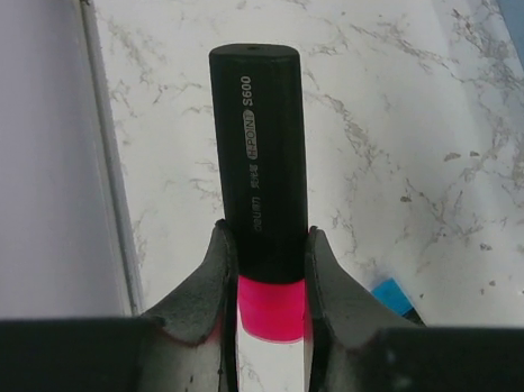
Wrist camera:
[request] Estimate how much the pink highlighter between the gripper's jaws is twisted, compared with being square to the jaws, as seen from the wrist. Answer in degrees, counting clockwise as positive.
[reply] -2
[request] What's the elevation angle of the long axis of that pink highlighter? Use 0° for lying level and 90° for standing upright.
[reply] 35°
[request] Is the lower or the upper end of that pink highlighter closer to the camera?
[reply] the upper end
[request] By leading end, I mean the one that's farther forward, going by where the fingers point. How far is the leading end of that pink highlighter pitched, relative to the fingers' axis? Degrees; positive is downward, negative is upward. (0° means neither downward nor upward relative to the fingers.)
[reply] -65
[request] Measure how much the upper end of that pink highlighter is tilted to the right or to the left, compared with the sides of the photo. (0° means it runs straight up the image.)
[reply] 4° to the left
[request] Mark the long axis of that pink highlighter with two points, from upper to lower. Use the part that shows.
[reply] (254,44) and (274,342)
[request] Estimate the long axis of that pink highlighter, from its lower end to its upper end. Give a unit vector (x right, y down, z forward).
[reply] [-0.06, -0.89, -0.45]
